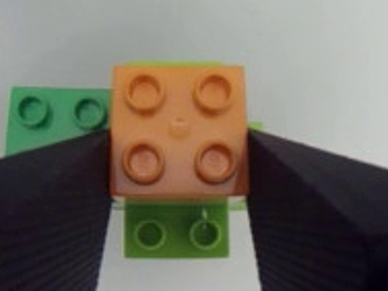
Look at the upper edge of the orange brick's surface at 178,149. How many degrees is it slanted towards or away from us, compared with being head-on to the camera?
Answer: 7° away from us
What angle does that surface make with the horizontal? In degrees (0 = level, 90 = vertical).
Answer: 18°
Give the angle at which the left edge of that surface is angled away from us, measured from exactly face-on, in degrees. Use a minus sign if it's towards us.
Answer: 0
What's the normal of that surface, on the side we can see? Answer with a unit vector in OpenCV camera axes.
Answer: [0.03, -0.13, -0.99]
